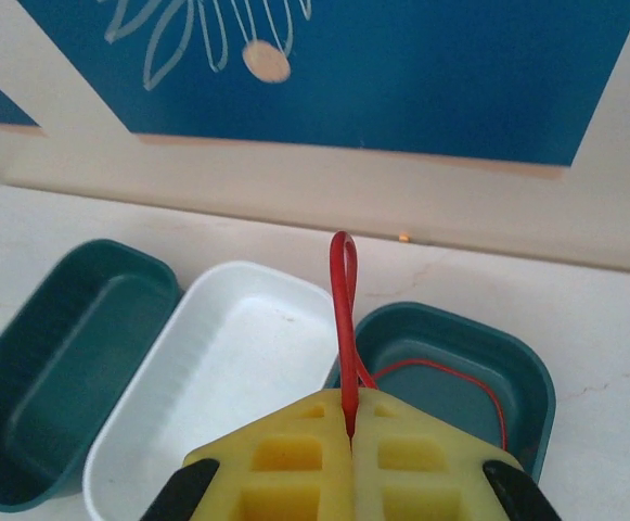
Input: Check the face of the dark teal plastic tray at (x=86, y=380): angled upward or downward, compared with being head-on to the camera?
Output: up
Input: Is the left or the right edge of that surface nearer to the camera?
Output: right
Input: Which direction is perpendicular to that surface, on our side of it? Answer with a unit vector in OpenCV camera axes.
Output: (-0.23, -0.45, -0.86)
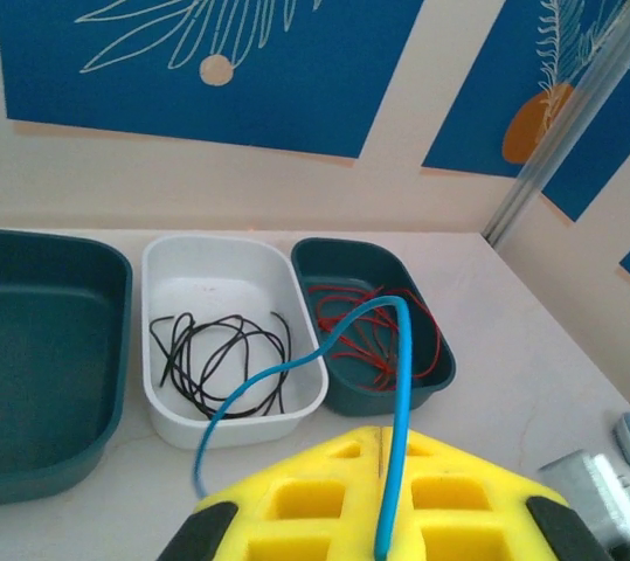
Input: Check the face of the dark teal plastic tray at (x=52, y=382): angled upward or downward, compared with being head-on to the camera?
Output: up
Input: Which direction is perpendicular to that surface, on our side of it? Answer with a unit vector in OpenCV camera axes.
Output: (0.28, -0.71, -0.65)
